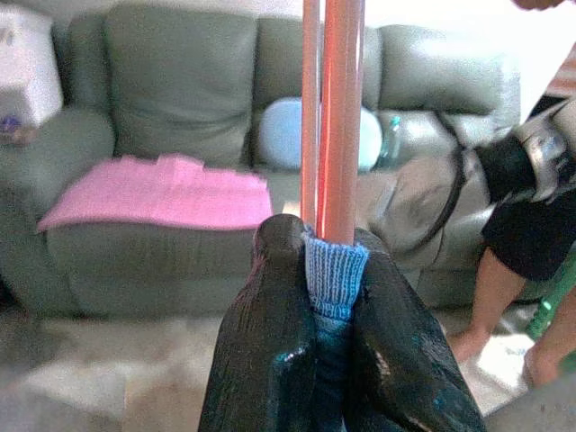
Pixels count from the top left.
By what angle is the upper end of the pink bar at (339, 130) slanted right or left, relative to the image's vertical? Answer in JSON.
{"direction": "right", "degrees": 4}

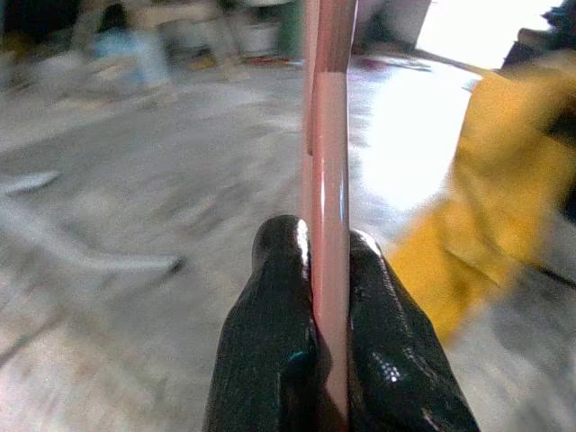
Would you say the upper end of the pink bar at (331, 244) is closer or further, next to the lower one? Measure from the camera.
further

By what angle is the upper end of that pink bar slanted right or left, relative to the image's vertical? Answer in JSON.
{"direction": "left", "degrees": 1}

